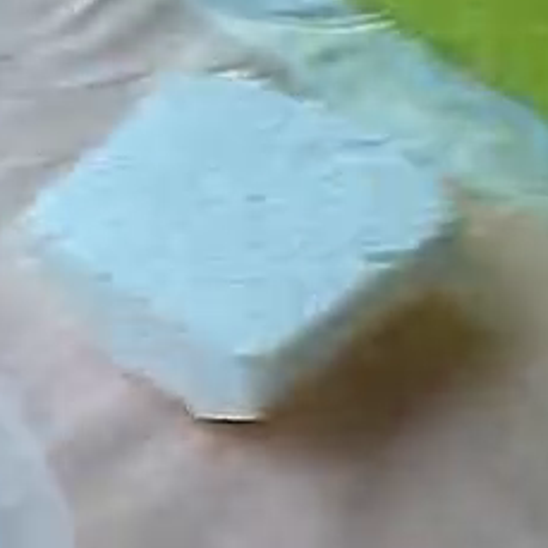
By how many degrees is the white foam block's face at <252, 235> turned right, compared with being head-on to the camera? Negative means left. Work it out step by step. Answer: Normal (right, down, forward): (0.00, -0.70, -0.71)
Result: -1
